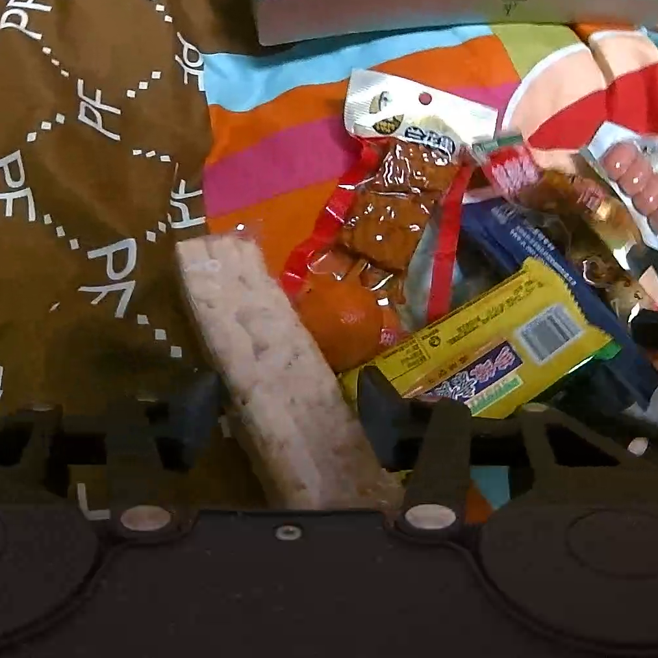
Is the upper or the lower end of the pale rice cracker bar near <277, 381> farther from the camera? the upper end
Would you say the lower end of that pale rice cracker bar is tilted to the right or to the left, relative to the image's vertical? to the right
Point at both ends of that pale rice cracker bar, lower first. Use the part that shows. <350, 531> and <208, 228>
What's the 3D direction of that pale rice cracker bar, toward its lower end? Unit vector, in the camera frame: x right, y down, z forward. x=0.44, y=0.78, z=-0.45
